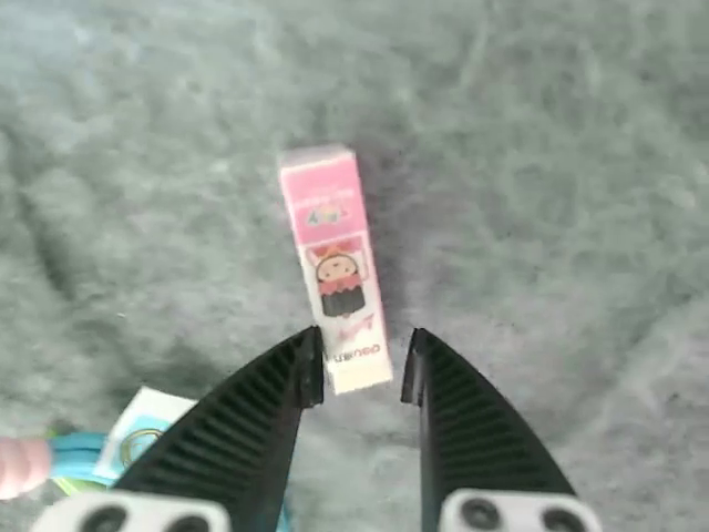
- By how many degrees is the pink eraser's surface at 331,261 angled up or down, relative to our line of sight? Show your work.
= Normal (right, down, forward): (0.12, 0.44, -0.89)
Result: 26 deg down
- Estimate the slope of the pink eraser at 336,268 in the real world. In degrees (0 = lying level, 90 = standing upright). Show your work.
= Ends: upper 303,148; lower 368,386
Axis, lower to upper (right, down, forward): (-0.22, -0.86, -0.45)
Up: (-0.06, 0.38, -0.92)
Result: 6 deg
